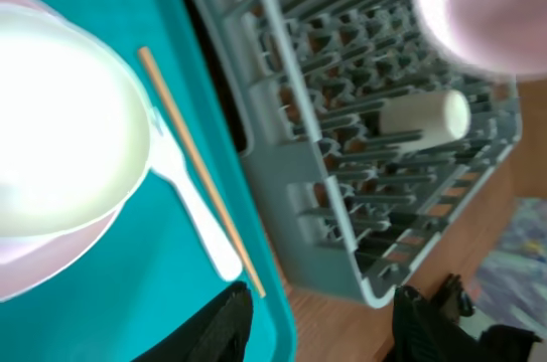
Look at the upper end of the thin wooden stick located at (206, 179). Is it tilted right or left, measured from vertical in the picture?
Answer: Left.
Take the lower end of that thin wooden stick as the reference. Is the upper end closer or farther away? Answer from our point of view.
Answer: Closer.
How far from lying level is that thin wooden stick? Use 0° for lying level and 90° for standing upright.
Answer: 1 degree.
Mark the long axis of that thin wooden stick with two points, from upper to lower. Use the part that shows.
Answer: (142, 47) and (264, 296)
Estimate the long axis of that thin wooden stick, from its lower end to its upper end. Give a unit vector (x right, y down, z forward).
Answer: x=-0.37, y=-0.89, z=-0.26
